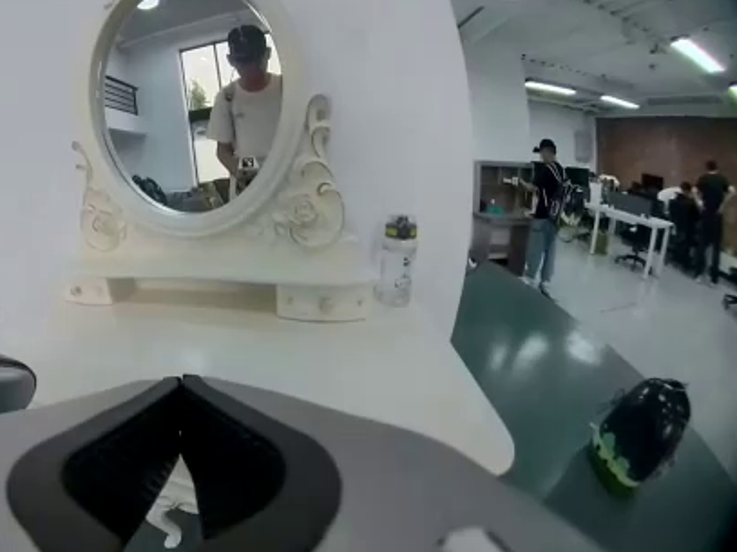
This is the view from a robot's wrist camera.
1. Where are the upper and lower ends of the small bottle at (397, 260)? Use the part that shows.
(400, 215) and (391, 305)
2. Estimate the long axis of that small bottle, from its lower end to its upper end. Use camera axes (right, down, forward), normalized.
x=0.10, y=-0.96, z=-0.25
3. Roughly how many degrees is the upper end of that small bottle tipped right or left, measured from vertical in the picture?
6 degrees right
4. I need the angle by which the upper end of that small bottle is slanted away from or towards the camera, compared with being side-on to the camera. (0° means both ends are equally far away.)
11 degrees towards the camera
